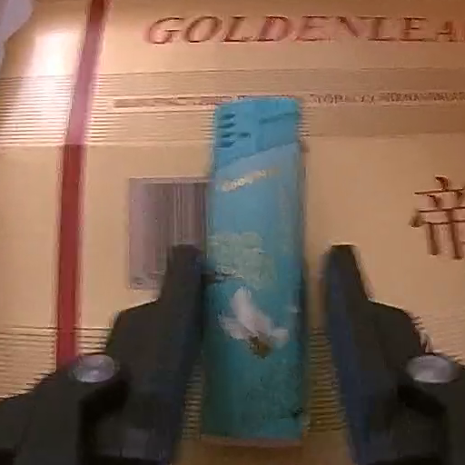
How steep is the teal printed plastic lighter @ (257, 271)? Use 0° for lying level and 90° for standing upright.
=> 6°
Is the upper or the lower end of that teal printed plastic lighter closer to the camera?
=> Lower
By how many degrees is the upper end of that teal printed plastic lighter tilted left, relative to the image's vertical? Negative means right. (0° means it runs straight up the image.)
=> 0
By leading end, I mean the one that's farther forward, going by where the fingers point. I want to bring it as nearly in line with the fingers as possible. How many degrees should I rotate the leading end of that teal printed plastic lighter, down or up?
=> Turn it 46° down
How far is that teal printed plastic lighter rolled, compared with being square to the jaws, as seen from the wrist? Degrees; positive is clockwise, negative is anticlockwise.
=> 0
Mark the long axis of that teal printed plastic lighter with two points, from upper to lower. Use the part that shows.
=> (257, 96) and (257, 444)
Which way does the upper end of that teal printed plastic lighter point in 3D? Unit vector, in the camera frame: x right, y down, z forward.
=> [0.02, -0.96, 0.29]
